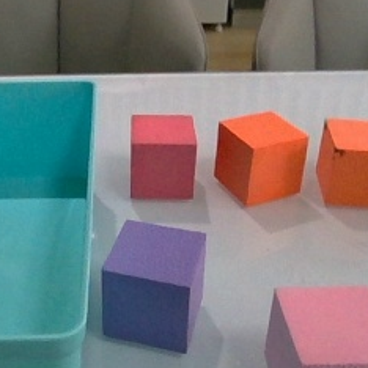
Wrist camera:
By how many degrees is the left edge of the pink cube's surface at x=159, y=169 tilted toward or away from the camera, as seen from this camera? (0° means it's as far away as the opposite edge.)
4 degrees toward

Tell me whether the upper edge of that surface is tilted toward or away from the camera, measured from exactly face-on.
toward

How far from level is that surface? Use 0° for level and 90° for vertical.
87 degrees

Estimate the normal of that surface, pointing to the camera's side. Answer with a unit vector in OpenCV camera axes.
(0.09, 0.56, -0.82)

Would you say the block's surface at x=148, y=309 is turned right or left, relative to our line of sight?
left

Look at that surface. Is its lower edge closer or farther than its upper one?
farther

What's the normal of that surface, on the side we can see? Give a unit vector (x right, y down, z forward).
(-0.17, 0.55, -0.82)

